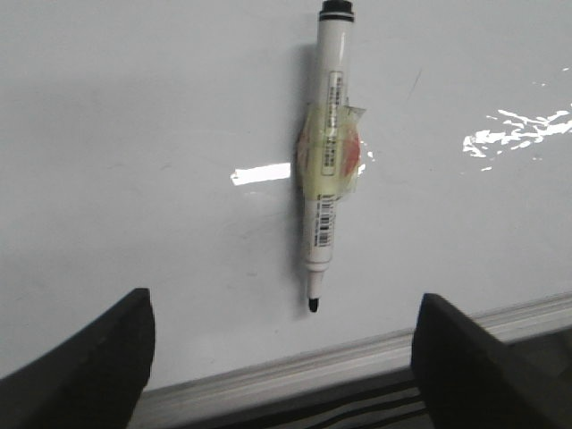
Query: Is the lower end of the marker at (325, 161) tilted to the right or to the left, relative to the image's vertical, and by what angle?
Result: Left by 5 deg.
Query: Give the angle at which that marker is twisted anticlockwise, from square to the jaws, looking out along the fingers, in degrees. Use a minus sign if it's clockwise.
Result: -1
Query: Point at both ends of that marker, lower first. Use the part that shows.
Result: (313, 311) and (338, 0)
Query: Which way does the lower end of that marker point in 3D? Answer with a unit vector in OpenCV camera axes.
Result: (-0.06, 0.97, 0.22)
